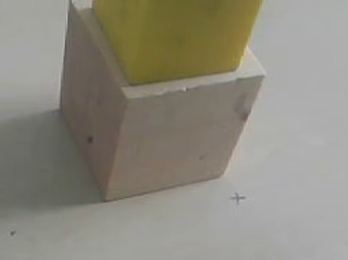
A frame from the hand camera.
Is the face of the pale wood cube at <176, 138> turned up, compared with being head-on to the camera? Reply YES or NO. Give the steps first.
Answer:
Normal (right, down, forward): [0.40, 0.69, -0.60]
Result: NO
